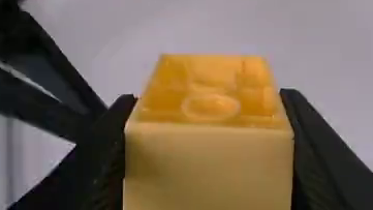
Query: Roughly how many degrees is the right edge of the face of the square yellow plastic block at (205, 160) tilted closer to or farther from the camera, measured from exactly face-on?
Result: Closer by 3°.
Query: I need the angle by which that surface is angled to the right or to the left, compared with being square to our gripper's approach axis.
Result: Left by 1°.
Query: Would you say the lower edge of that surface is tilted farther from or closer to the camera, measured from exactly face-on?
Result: Farther.
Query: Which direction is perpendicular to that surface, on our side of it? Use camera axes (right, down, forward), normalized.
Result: [-0.08, 0.46, -0.88]
